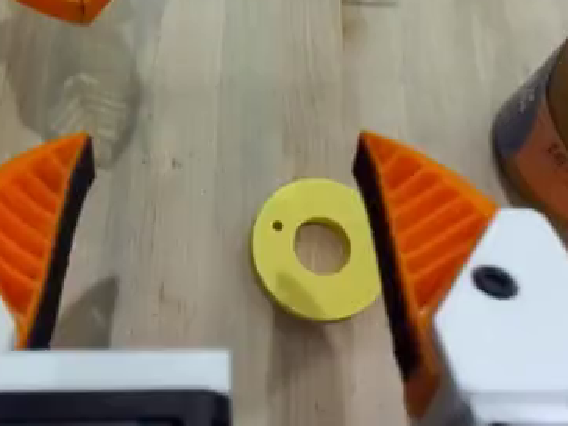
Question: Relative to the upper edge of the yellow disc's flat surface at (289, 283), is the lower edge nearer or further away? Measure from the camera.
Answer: nearer

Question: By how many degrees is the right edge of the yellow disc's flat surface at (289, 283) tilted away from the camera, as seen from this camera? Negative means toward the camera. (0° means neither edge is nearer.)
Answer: 13

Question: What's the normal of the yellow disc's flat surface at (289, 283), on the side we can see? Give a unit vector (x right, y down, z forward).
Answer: [0.21, -0.28, -0.94]

